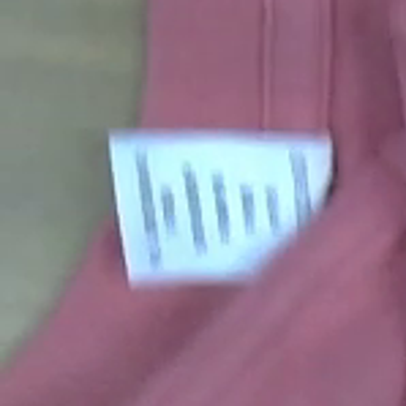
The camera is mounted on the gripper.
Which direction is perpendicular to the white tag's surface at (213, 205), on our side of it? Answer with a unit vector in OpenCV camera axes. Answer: x=-0.01, y=0.23, z=-0.97
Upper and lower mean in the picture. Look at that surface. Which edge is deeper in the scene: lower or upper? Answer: lower
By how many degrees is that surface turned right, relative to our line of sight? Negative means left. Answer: 0
